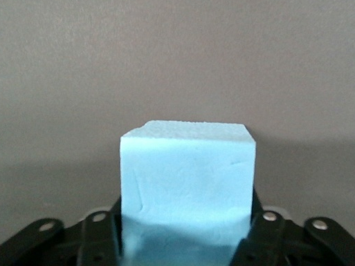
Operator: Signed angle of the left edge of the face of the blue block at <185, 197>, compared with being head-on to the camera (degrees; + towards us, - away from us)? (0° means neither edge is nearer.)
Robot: -4
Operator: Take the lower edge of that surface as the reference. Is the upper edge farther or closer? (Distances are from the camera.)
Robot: Closer.
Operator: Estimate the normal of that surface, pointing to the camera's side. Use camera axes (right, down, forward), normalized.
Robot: x=-0.09, y=0.21, z=-0.97
